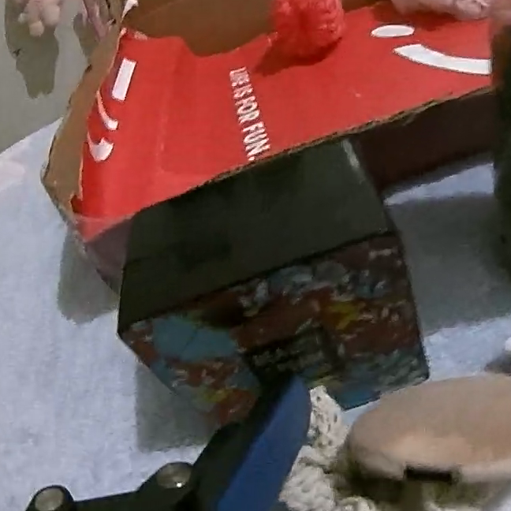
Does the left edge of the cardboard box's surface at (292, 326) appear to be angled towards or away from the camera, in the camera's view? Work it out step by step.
Normal (right, down, forward): [0.09, 0.66, -0.75]
Result: Towards the camera.
